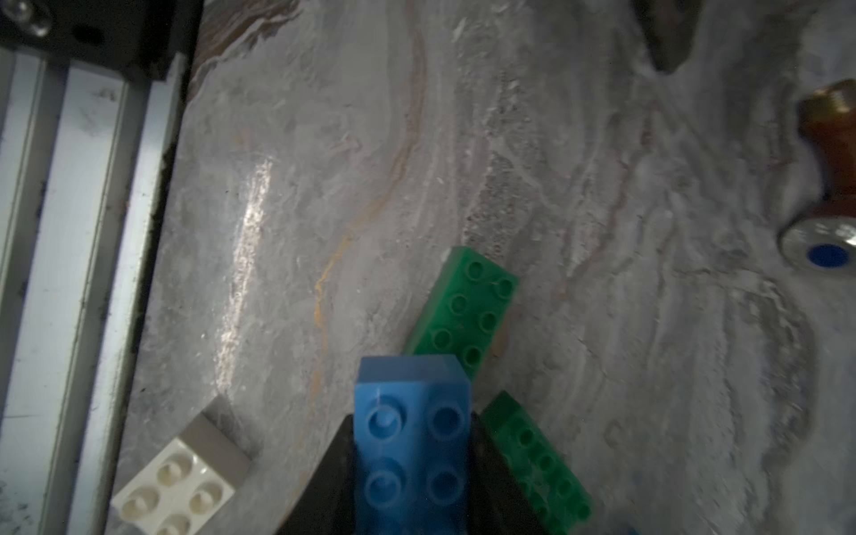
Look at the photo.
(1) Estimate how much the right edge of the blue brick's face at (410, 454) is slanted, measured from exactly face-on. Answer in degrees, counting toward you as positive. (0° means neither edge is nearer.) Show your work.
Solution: Normal (right, down, forward): [0.16, -0.01, -0.99]
Result: -7
